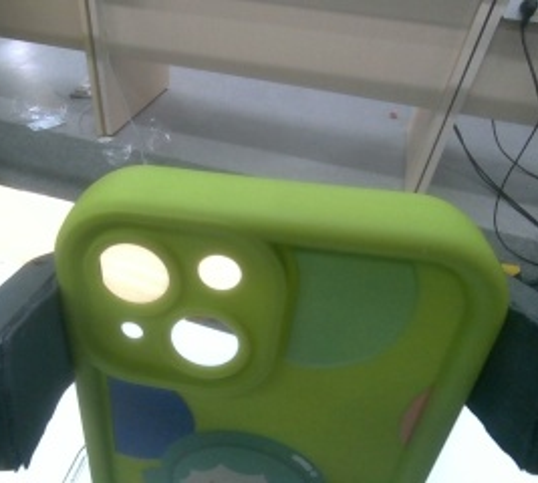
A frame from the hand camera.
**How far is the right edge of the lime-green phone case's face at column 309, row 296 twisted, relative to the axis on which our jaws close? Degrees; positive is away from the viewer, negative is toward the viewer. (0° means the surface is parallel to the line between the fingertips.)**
-8

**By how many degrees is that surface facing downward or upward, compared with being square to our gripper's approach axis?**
6° down.

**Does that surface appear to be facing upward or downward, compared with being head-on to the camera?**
Down.

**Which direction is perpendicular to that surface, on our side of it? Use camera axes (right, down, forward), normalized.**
(-0.02, 0.40, -0.92)

